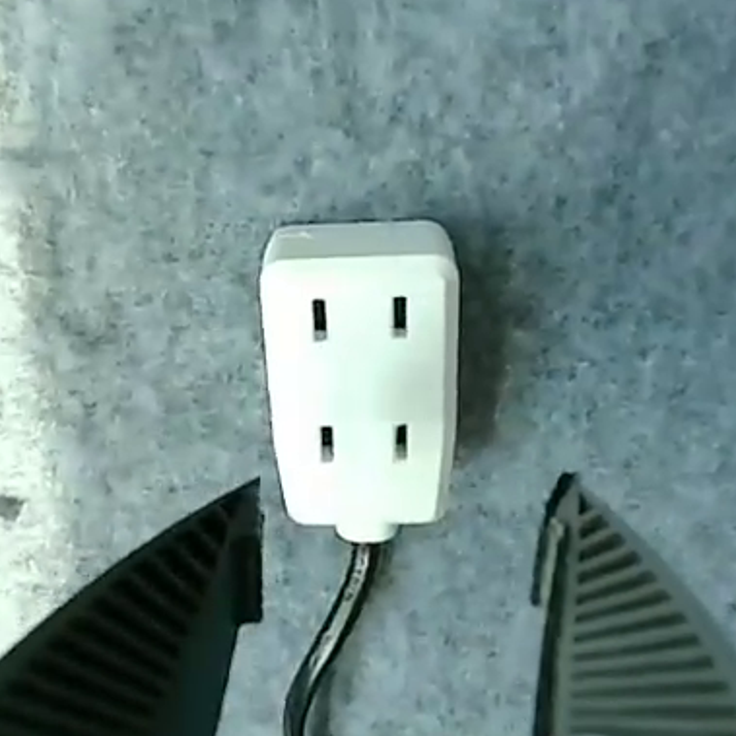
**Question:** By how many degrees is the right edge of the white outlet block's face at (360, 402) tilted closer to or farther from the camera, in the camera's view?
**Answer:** 0°

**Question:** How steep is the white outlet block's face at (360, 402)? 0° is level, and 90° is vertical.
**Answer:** 3°

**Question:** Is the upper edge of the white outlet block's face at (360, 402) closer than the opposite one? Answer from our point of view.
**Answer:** Yep

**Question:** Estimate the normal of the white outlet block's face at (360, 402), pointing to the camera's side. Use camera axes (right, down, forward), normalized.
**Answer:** (0.01, 0.41, -0.91)

